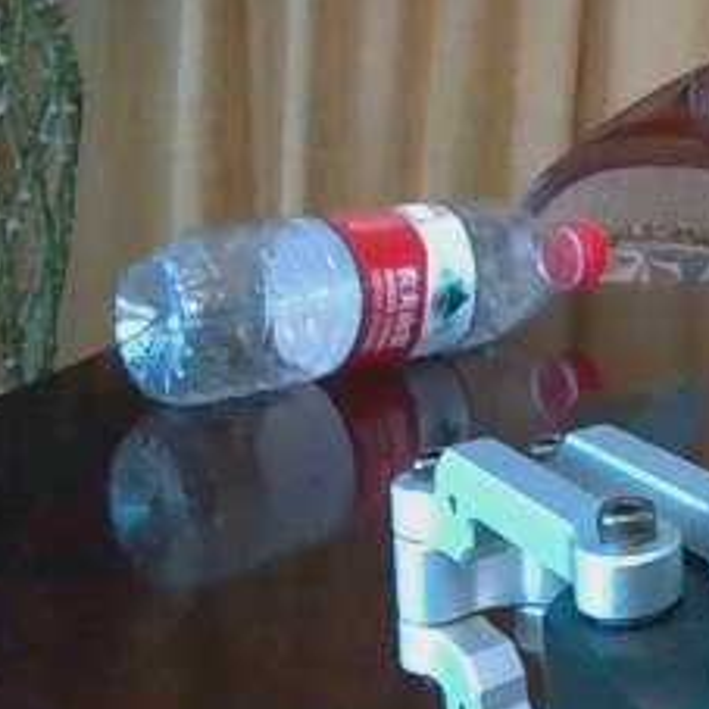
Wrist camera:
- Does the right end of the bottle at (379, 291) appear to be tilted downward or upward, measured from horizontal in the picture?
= upward
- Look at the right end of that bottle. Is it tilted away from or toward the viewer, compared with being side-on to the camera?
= away from the viewer
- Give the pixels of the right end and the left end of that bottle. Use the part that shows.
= (606, 249) and (115, 340)
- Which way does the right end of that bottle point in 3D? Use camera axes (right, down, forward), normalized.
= [0.83, -0.17, 0.53]
